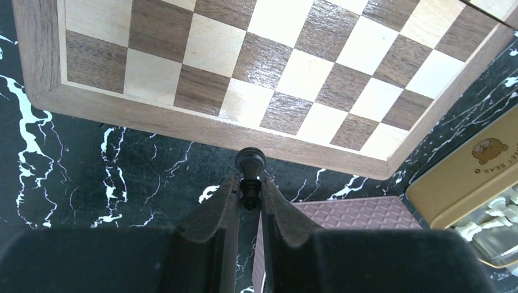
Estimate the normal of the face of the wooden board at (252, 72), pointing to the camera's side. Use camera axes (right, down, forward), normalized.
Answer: [0.15, 0.61, -0.78]
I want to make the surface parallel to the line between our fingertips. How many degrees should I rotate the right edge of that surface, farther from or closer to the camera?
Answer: turn it closer to the camera by 8°
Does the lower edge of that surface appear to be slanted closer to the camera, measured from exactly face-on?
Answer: no
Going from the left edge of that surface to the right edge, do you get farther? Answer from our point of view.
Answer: yes
